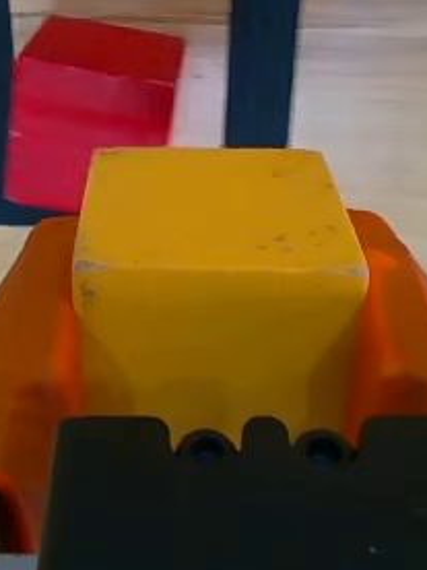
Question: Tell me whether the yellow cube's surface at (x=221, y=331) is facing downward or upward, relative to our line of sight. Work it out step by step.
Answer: Normal (right, down, forward): (0.05, 0.54, -0.84)
Result: down

